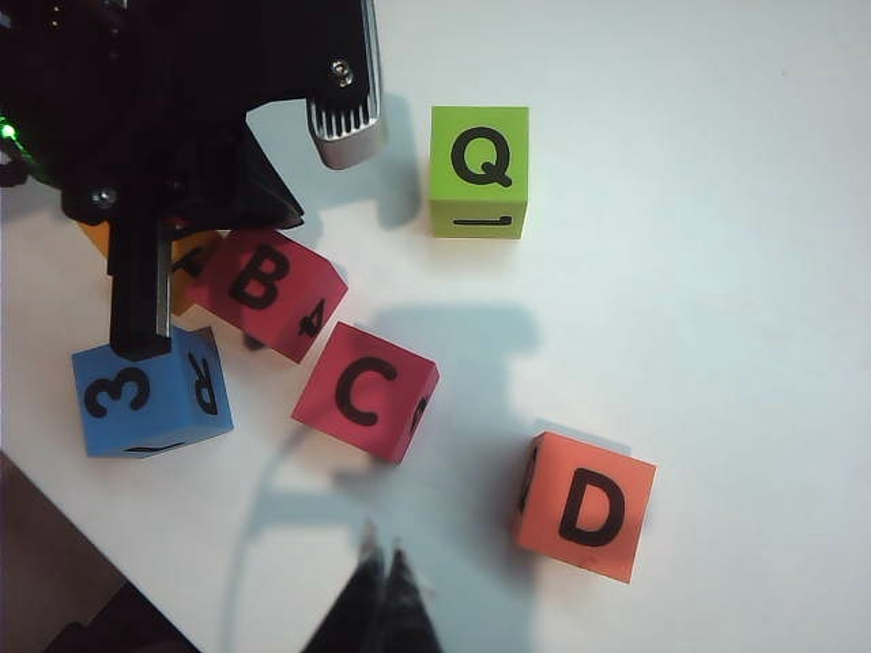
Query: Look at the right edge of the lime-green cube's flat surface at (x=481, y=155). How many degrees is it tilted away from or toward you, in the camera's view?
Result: 0°.
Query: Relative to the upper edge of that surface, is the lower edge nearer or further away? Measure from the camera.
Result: Nearer.
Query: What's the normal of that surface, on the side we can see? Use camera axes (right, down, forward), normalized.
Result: x=-0.06, y=-0.22, z=-0.97
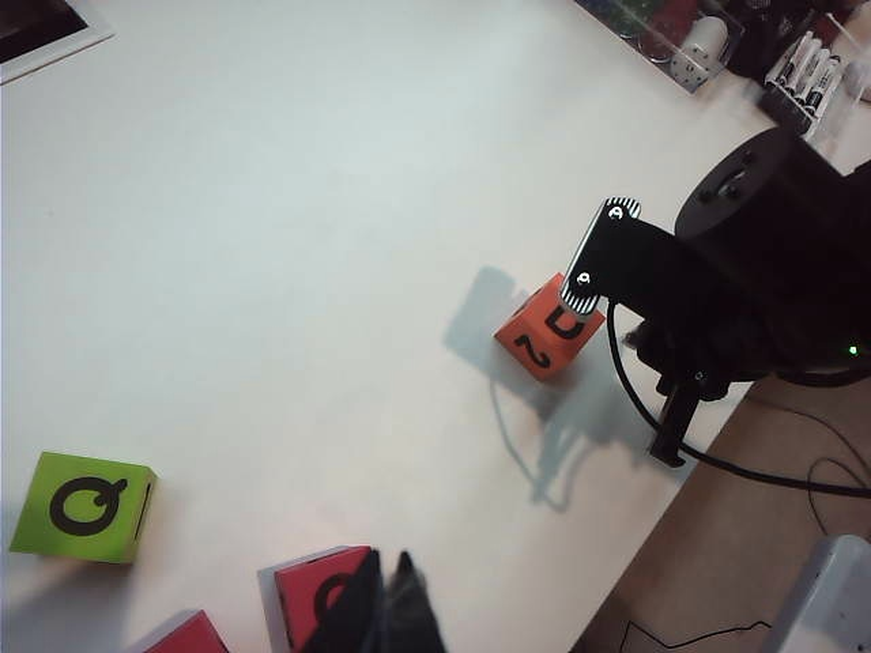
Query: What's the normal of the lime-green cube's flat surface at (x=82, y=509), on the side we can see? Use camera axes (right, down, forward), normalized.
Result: x=0.31, y=-0.32, z=-0.90
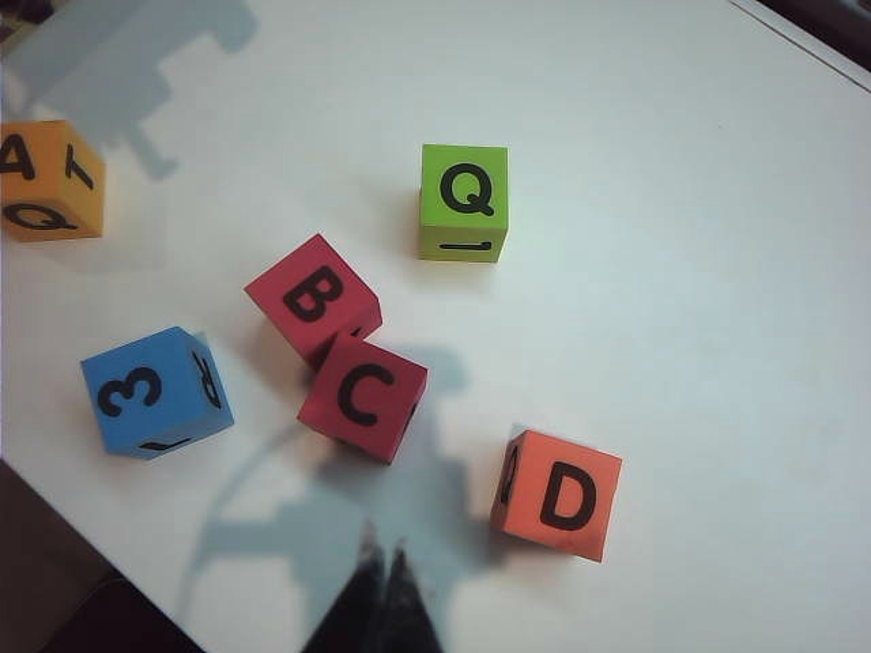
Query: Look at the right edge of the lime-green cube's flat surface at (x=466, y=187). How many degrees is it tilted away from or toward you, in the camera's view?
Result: Away by 5°.
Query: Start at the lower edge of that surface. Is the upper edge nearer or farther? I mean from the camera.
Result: Farther.
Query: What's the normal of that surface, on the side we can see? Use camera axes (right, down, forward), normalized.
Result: x=0.03, y=-0.28, z=-0.96
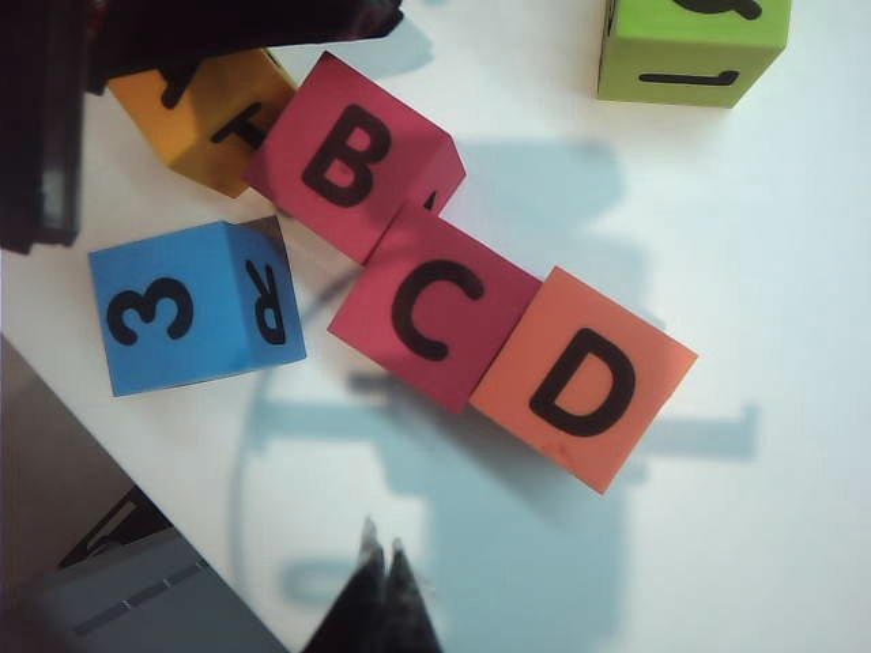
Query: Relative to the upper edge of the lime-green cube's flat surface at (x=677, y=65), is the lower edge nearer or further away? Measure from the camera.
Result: Further away.
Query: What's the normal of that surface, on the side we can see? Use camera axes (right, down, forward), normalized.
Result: x=-0.12, y=0.99, z=0.00
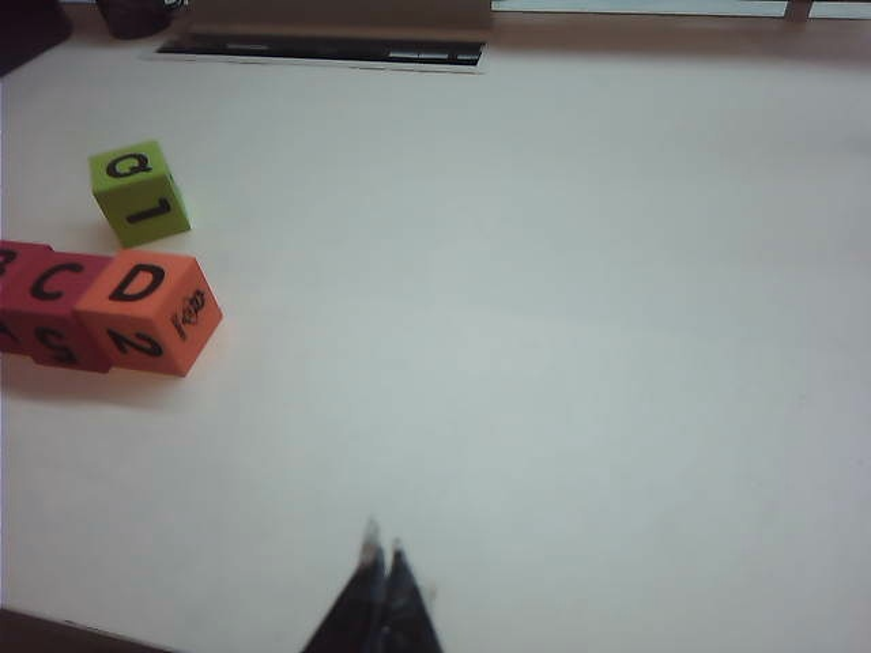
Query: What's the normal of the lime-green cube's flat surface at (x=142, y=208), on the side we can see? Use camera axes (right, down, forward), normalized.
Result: x=0.41, y=0.63, z=-0.66
